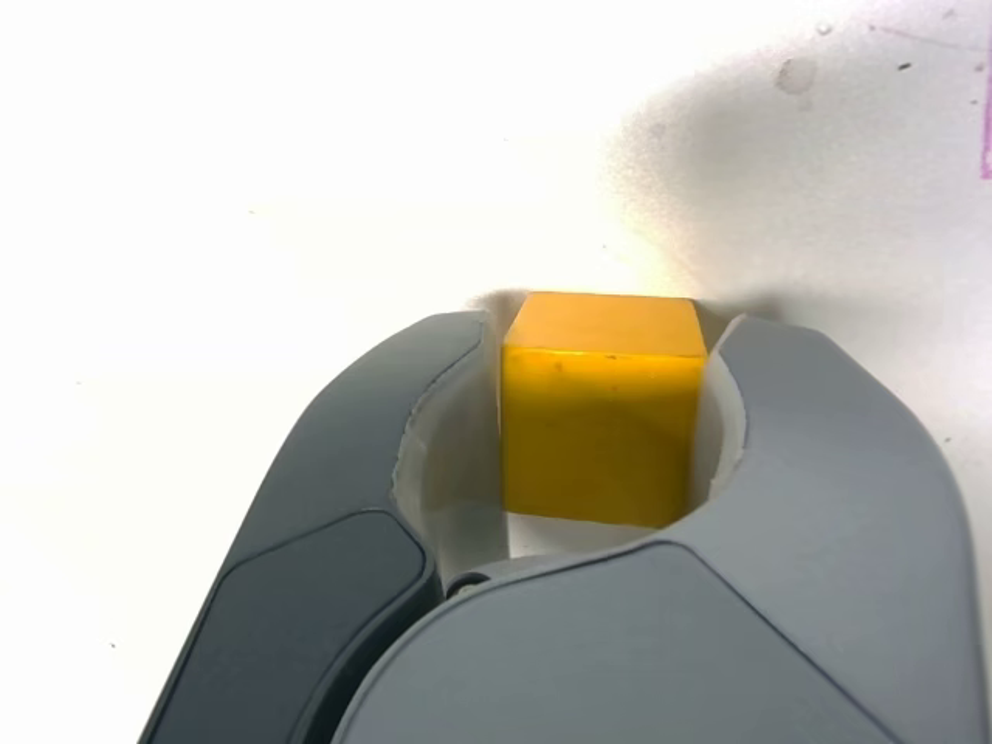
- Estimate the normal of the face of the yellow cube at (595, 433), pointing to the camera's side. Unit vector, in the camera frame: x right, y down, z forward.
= (-0.19, 0.32, -0.93)
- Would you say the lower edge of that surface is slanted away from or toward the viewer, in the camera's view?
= Away.
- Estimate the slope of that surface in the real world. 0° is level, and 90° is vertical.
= 6 degrees.
